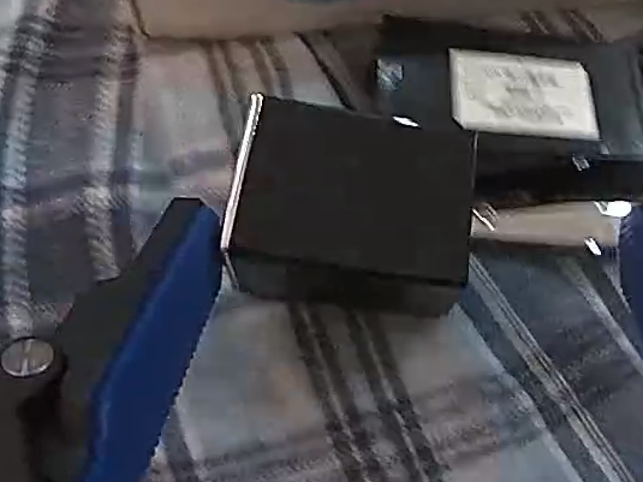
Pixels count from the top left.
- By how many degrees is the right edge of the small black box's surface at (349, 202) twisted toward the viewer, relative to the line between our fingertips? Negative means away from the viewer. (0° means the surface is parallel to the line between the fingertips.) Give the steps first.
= Normal (right, down, forward): [0.13, -0.29, -0.95]
Line between the fingertips: [0.99, 0.02, -0.12]
Result: -14
